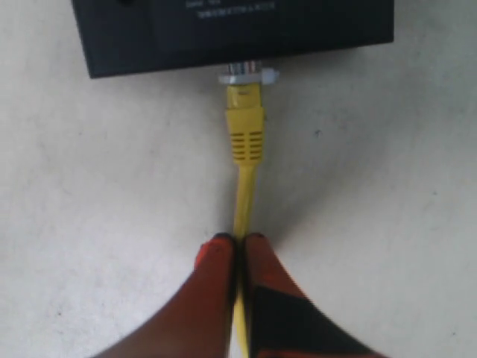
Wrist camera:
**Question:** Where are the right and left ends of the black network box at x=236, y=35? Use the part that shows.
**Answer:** x=394, y=22 and x=81, y=46

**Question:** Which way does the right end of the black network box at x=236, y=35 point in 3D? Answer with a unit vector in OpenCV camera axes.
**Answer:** x=1.00, y=-0.07, z=-0.01

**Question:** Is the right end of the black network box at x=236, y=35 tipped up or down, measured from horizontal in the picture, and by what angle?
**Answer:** Up by 4 degrees.

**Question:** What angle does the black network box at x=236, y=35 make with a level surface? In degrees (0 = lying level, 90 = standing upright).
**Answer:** 1 degree.

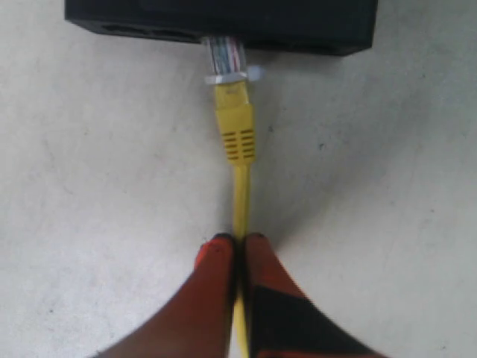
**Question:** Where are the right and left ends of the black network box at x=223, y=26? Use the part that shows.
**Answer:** x=373, y=31 and x=66, y=19

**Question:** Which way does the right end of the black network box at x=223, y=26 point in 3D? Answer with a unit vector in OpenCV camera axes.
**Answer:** x=1.00, y=0.04, z=0.00

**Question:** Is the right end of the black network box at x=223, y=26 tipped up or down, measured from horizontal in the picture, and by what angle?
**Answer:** Down by 2 degrees.

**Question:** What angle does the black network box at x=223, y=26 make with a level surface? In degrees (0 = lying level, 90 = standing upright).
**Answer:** 3 degrees.

